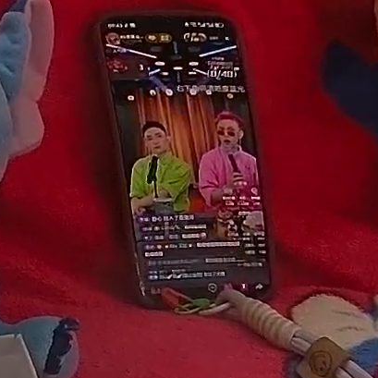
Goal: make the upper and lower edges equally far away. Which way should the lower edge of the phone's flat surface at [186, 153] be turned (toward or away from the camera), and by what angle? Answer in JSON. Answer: {"turn": "away", "degrees": 6}
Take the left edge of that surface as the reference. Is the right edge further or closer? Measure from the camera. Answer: further
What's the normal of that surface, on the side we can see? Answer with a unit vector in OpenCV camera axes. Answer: [0.23, -0.06, -0.97]
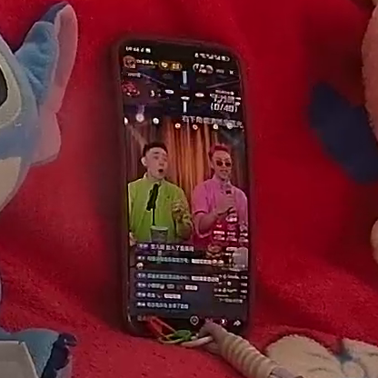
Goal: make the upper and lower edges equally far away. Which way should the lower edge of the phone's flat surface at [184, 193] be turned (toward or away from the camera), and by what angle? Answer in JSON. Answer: {"turn": "away", "degrees": 5}
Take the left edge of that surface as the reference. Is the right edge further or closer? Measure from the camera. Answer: further
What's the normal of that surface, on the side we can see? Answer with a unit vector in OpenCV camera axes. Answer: [0.31, -0.09, -0.95]
